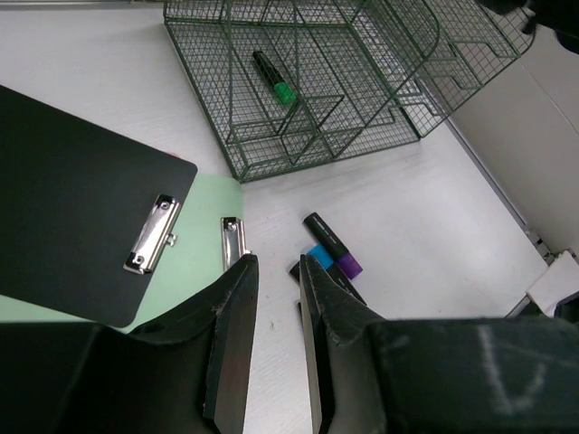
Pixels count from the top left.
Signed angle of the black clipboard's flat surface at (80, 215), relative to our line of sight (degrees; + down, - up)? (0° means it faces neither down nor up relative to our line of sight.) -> -25
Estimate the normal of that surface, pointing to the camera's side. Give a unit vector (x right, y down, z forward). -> [0.38, -0.42, -0.82]
